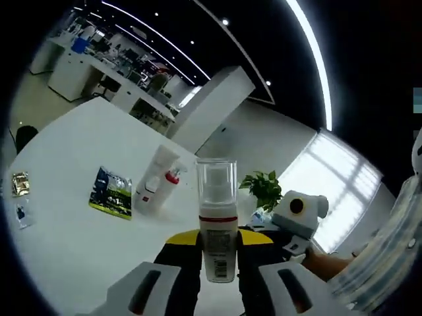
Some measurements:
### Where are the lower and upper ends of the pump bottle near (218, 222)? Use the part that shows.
(221, 283) and (215, 159)

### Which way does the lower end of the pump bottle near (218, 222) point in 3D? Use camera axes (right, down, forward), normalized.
[0.05, 1.00, -0.02]

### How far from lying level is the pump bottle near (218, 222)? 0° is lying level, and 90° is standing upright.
45 degrees

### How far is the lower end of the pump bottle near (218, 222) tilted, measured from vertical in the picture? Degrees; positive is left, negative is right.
-3

